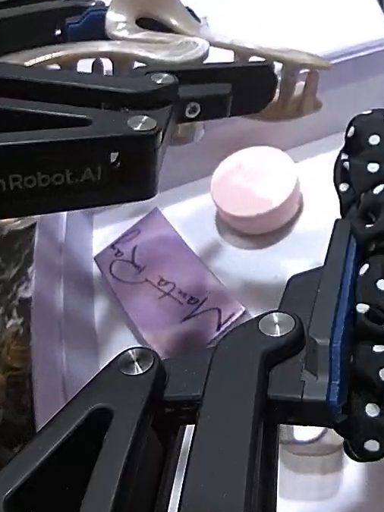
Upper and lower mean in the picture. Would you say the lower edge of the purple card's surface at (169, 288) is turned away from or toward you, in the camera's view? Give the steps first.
Normal (right, down, forward): x=-0.38, y=-0.49, z=-0.79
Result: Toward
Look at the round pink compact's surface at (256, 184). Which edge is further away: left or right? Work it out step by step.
Normal (right, down, forward): x=-0.36, y=-0.44, z=-0.82
Result: Left
